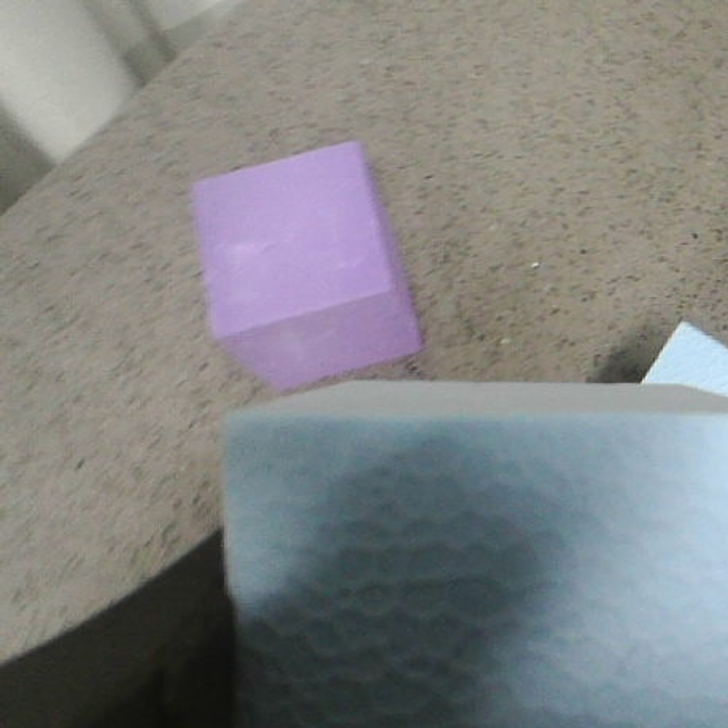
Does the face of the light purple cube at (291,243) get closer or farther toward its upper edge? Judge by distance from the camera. farther
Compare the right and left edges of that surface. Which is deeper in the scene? the left edge
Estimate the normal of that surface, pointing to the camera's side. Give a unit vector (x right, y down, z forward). [-0.22, -0.33, -0.92]
